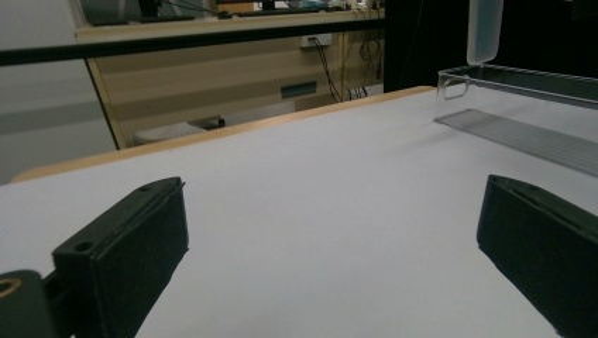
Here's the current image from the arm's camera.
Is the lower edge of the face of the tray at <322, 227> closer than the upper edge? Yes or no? Yes.
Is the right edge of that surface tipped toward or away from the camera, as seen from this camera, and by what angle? 1° toward the camera.
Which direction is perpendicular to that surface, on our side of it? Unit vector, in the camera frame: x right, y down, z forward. (-0.05, -0.88, -0.47)
